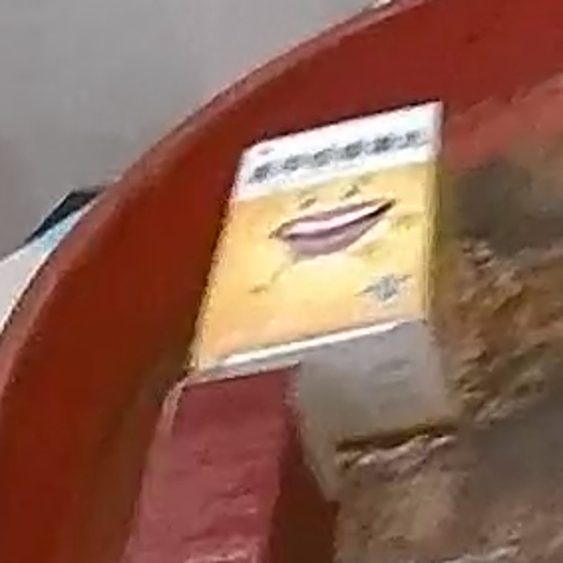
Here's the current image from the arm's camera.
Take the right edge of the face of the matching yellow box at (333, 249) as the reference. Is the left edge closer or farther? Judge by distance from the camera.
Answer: farther
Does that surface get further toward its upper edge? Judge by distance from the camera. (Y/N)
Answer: Y
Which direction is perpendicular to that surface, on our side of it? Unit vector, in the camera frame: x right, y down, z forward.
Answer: [-0.32, -0.77, -0.55]
